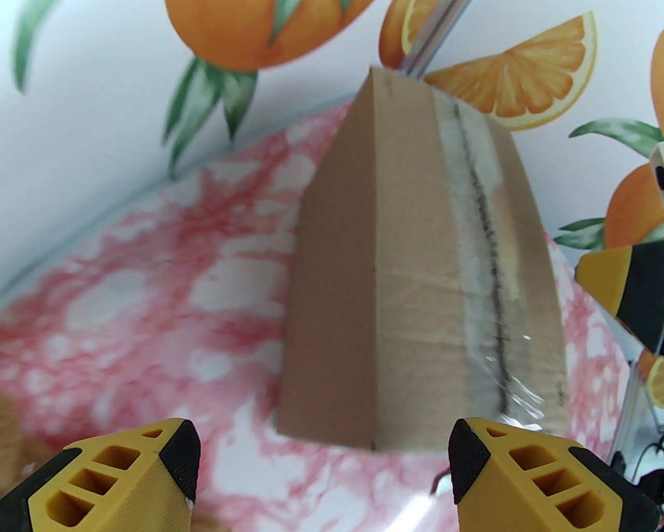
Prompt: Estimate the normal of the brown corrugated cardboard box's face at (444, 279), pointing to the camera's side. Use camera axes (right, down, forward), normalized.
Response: [0.31, -0.40, -0.86]

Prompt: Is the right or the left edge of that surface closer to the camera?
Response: The left edge

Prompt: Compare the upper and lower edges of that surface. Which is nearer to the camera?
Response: The lower edge

